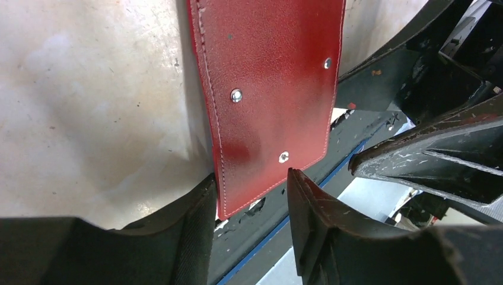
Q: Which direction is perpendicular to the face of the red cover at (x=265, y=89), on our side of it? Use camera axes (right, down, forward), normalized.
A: (0.64, 0.39, -0.67)
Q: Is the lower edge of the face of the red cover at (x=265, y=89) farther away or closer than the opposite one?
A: Farther away
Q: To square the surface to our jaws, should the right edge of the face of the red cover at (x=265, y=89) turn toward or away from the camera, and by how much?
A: Turn it toward the camera by 40 deg
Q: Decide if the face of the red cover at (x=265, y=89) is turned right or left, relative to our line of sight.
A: Right
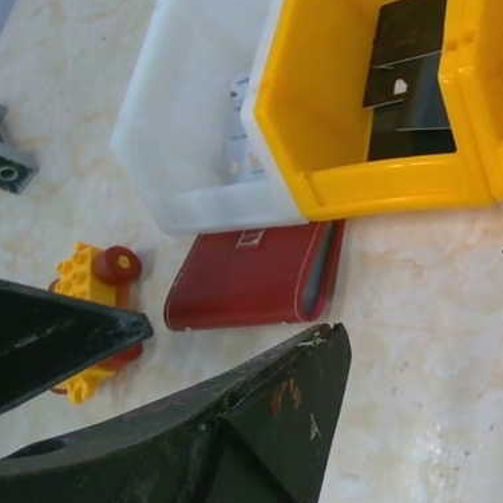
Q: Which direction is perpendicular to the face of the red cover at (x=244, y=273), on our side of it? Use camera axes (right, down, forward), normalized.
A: (-0.67, -0.45, -0.59)
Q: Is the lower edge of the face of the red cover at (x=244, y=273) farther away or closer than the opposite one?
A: Closer
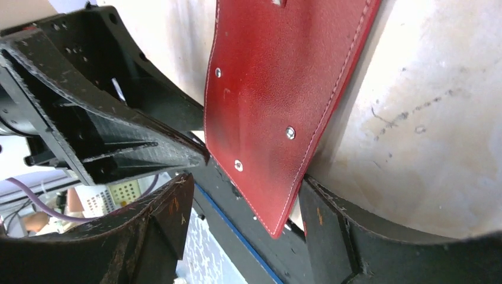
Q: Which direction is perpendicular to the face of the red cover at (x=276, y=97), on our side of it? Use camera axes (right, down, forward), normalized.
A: (-0.78, 0.25, -0.57)
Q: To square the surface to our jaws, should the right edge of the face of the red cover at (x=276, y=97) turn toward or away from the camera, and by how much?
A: Turn it away from the camera by 52 deg
